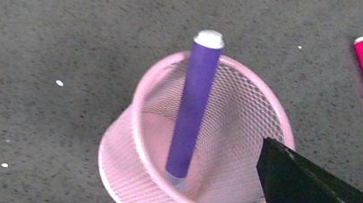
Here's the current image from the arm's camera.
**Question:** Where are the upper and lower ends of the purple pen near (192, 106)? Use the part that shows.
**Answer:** (212, 30) and (171, 182)

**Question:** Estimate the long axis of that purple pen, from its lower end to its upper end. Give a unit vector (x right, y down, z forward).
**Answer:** (0.21, -0.84, -0.50)

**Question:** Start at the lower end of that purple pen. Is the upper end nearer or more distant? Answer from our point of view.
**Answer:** nearer

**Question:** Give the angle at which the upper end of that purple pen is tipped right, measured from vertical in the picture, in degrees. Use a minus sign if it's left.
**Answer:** 15

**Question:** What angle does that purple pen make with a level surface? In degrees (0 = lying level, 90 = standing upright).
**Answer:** 56°

